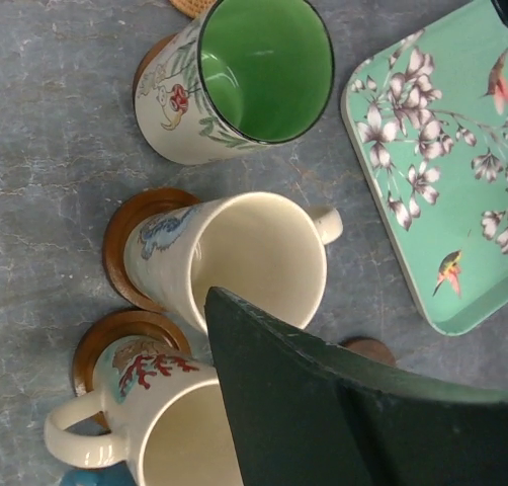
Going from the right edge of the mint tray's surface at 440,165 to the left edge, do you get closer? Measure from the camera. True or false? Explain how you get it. Normal (right, down, forward): [0.57, 0.05, -0.82]
Result: True
